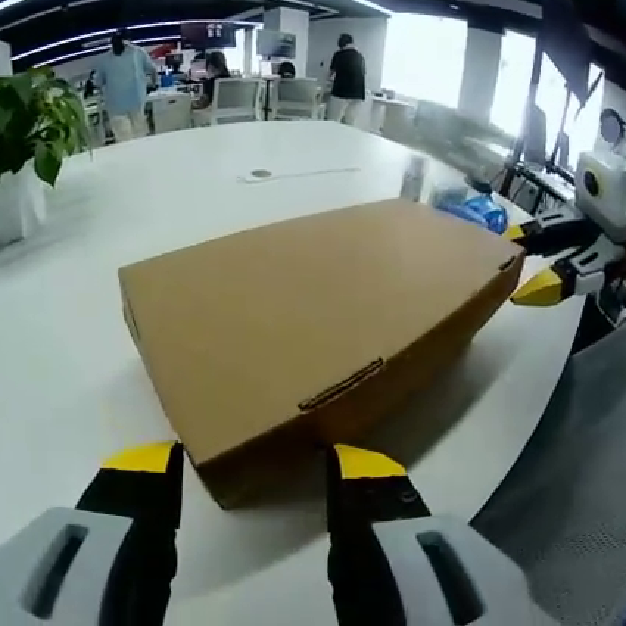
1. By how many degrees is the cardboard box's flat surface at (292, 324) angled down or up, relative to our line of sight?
50° up.
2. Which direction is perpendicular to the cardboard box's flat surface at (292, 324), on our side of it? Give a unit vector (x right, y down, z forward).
[0.03, -0.79, -0.61]
